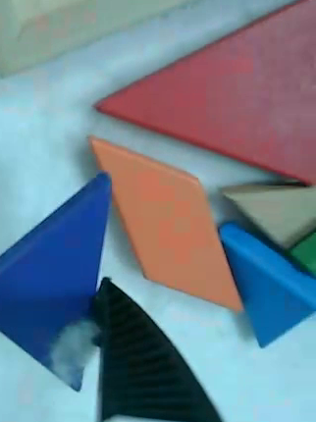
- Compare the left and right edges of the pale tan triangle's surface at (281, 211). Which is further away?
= right
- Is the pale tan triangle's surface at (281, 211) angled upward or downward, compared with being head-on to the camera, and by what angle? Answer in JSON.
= {"direction": "down", "degrees": 21}
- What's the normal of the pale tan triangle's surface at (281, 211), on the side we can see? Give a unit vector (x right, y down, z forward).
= x=0.24, y=0.32, z=-0.92
